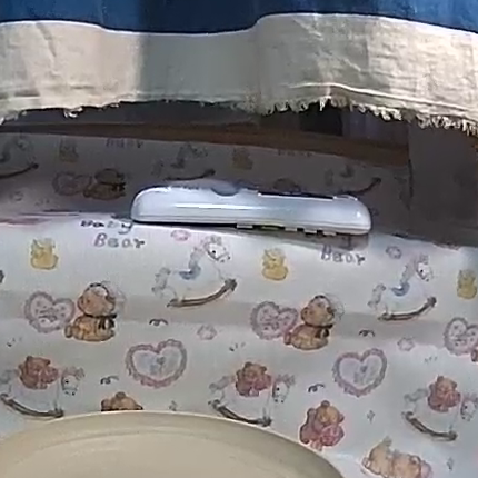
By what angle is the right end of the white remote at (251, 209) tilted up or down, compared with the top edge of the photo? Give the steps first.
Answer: Ends: right (371, 221); left (131, 202)
Result: 5 degrees down
